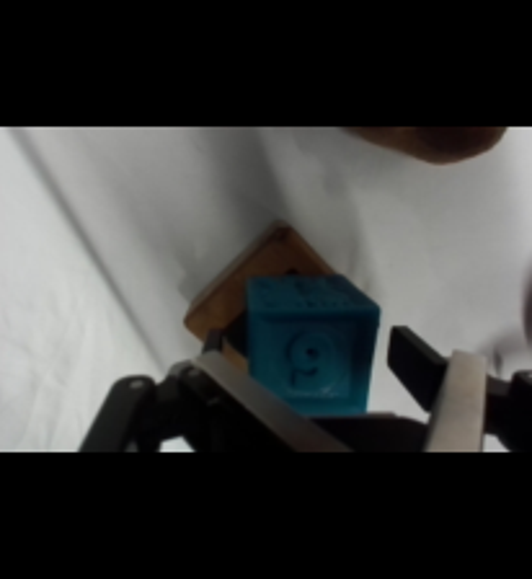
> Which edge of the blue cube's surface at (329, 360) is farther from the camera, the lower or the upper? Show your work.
Normal (right, down, forward): [0.02, 0.29, -0.96]
Result: lower
